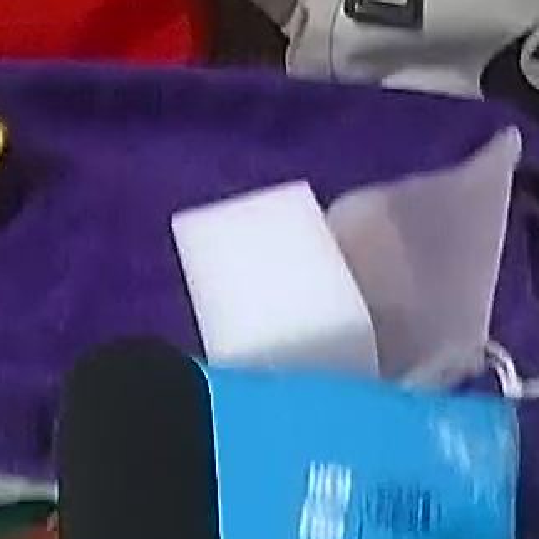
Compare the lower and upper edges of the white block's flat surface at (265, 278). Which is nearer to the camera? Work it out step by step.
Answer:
Normal (right, down, forward): [-0.18, -0.76, -0.63]
Result: lower
